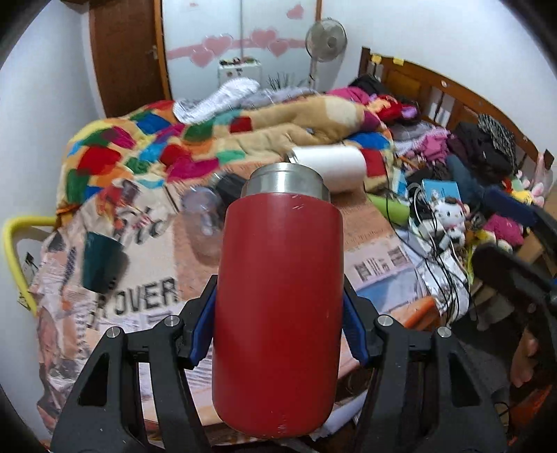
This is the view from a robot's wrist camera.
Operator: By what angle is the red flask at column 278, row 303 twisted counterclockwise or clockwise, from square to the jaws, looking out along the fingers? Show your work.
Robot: Ends: upper column 287, row 163; lower column 267, row 438
Axis, lower to upper (right, down, forward): [0.07, -0.95, 0.32]
Fingers: [-0.01, -0.27, 0.96]
Result: 5 degrees CW
